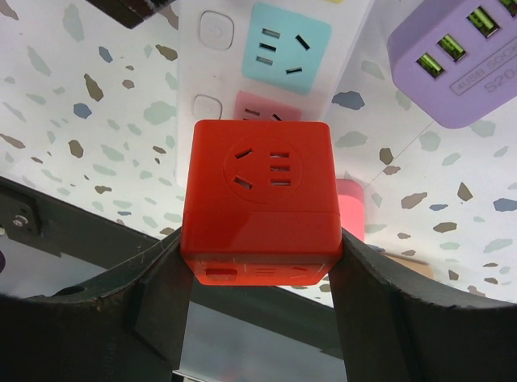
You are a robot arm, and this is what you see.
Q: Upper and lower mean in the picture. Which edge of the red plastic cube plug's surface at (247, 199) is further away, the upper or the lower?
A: upper
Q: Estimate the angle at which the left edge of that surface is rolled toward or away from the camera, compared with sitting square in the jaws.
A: 2 degrees toward
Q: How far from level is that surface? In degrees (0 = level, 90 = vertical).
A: 71 degrees
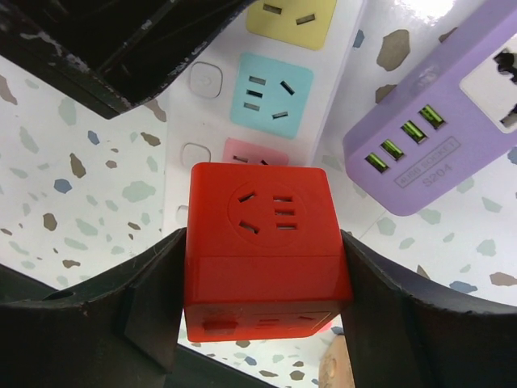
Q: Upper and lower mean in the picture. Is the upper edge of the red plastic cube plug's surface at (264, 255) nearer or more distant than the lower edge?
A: more distant
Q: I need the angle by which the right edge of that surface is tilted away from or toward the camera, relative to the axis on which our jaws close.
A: 9 degrees away
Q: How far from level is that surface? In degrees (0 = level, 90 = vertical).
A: 69 degrees
